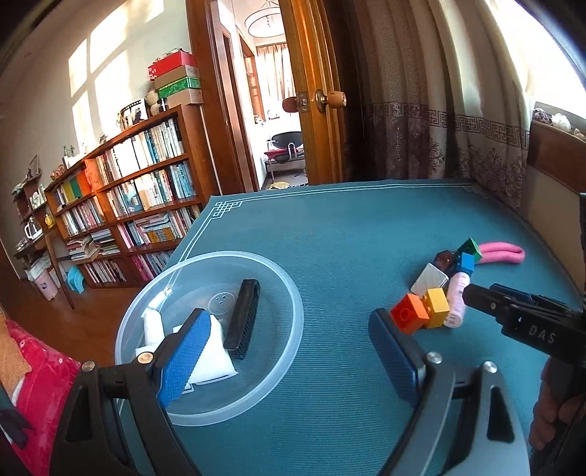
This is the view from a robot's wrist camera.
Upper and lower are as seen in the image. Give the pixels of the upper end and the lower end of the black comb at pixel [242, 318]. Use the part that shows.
[252, 279] and [234, 358]
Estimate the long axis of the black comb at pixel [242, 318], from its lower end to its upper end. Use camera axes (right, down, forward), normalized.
(0.03, -0.54, 0.84)
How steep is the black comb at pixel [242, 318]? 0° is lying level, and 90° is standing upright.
2°
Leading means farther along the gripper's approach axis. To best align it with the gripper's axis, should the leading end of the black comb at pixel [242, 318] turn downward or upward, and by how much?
turn it downward by 21°
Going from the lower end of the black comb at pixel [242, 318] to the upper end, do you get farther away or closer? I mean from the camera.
farther away
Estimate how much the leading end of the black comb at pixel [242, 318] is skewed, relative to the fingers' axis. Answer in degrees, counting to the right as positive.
3
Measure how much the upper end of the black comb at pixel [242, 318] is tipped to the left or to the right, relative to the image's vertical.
to the right by 13°
